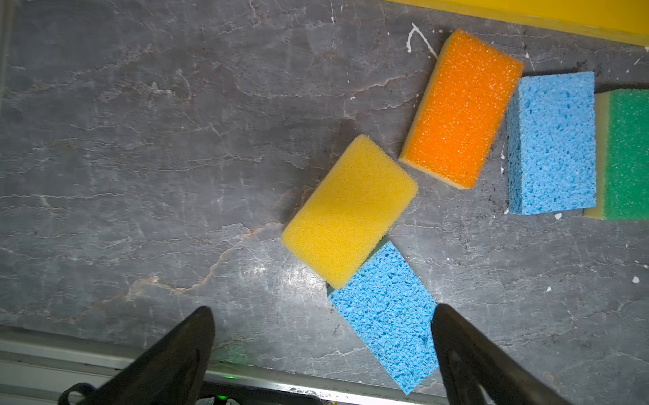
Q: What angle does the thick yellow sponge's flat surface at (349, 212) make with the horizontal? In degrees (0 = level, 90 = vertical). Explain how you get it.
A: Normal (right, down, forward): x=0.06, y=0.09, z=-0.99
Up: x=0.06, y=0.10, z=-0.99
Result: 0 deg
